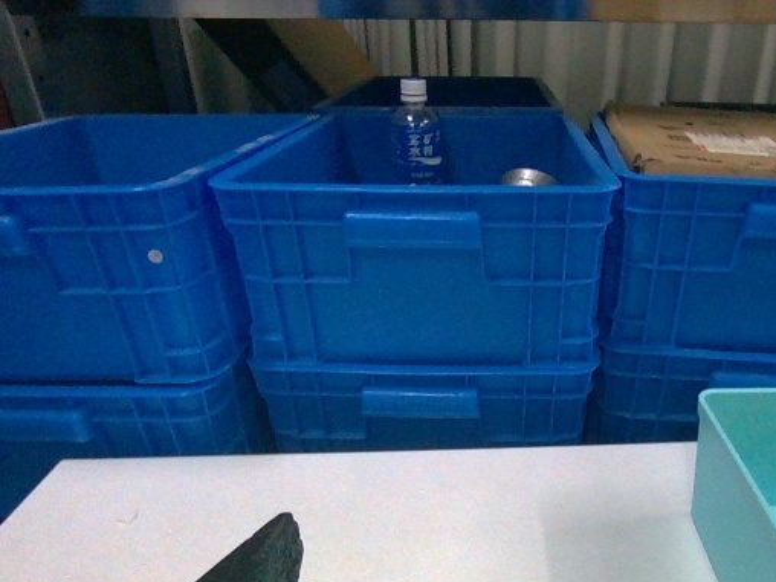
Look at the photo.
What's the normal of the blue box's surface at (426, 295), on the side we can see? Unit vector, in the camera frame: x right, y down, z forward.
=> (-0.15, 0.42, -0.90)
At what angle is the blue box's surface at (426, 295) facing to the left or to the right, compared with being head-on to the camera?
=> Left by 6 deg
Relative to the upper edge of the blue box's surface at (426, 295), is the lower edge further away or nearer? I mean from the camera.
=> Further away
